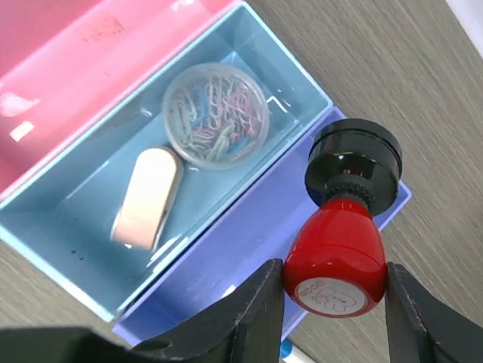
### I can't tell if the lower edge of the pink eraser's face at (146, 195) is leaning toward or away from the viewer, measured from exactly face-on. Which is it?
away from the viewer

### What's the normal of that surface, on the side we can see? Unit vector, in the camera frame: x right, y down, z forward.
[0.01, 0.14, -0.99]

